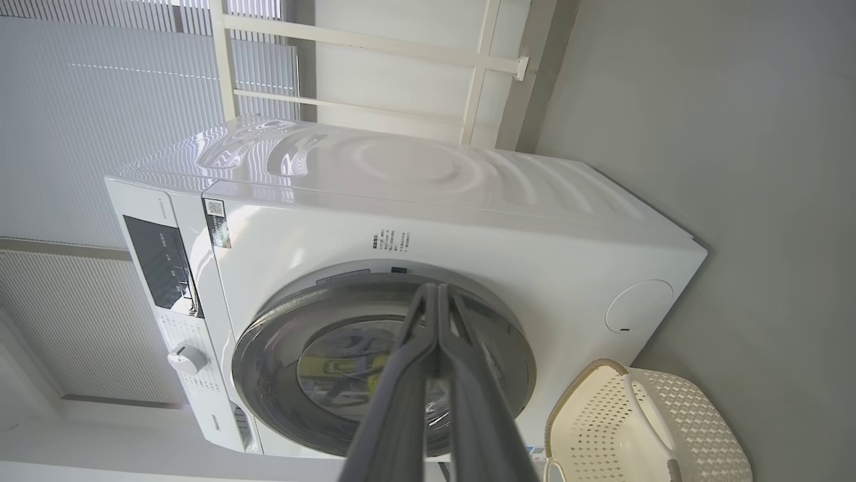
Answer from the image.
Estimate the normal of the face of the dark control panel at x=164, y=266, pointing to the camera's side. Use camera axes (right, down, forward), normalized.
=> [-0.13, 0.49, -0.86]
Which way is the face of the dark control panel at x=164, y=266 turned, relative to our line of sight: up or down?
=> down
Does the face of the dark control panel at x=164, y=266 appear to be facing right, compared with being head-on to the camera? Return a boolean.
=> false
